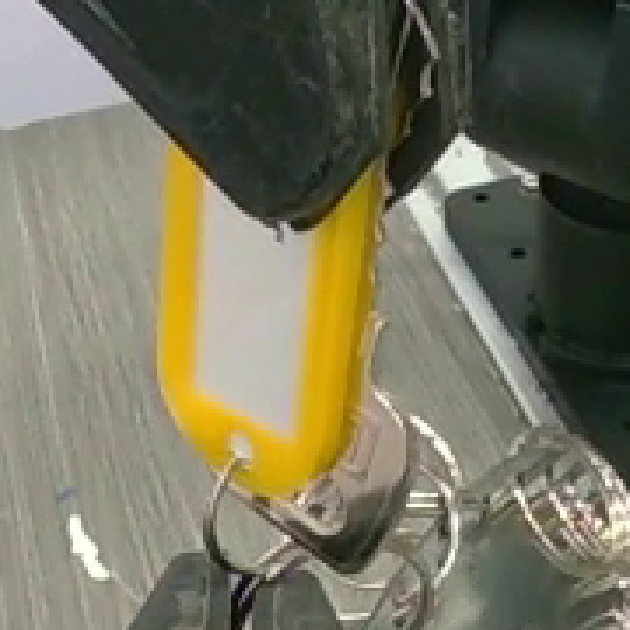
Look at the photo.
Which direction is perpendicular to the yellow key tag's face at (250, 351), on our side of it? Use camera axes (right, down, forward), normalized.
[-0.61, 0.30, -0.74]

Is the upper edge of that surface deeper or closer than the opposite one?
Closer

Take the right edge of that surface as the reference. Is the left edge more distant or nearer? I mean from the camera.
More distant

